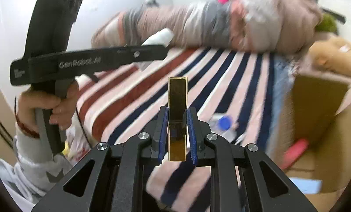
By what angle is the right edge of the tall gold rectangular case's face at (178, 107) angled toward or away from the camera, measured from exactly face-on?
away from the camera by 1 degree
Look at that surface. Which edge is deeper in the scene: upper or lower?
the lower edge
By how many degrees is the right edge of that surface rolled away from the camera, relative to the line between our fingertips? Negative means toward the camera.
0
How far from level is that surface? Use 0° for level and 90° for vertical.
57 degrees
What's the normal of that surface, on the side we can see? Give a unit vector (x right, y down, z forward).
[0.00, 0.19, -0.98]
